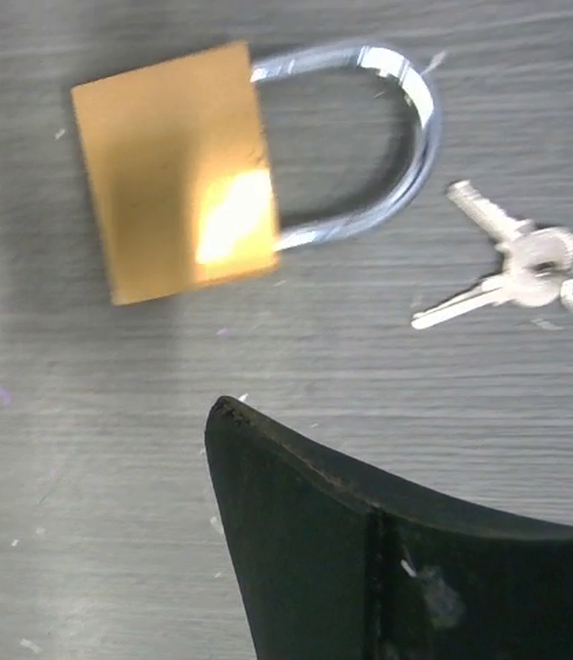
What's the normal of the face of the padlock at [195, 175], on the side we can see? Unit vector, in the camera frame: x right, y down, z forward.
(0.20, 0.29, -0.94)
